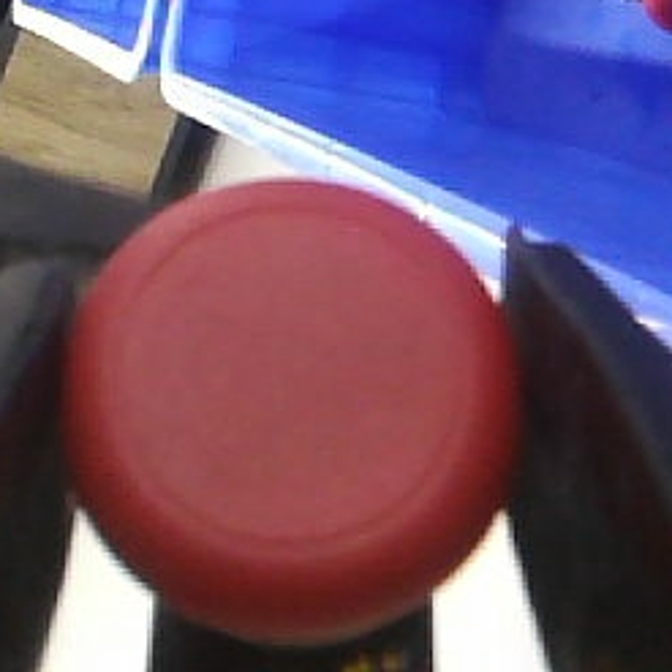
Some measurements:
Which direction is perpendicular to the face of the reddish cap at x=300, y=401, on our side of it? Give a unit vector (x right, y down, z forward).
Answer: (0.09, -0.30, -0.95)
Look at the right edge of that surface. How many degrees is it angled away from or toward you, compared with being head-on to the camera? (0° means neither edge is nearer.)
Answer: 4 degrees away.
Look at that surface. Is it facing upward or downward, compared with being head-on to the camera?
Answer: Up.
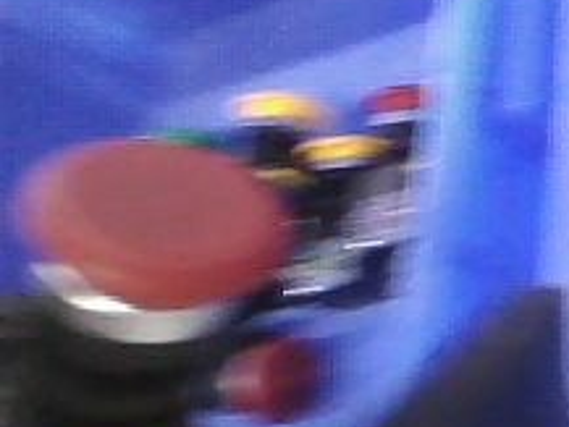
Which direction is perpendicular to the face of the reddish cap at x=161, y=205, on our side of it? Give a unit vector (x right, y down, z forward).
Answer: (0.14, -0.58, -0.80)
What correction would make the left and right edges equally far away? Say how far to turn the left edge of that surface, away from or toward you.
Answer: Turn it 6 degrees away from me.
